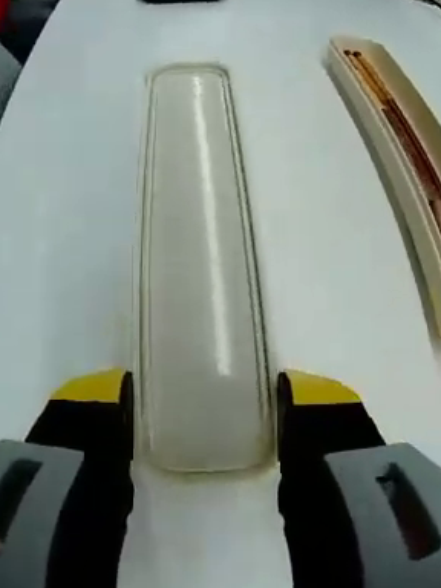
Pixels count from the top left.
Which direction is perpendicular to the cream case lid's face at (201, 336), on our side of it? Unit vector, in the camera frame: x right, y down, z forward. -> (0.02, -0.23, -0.97)
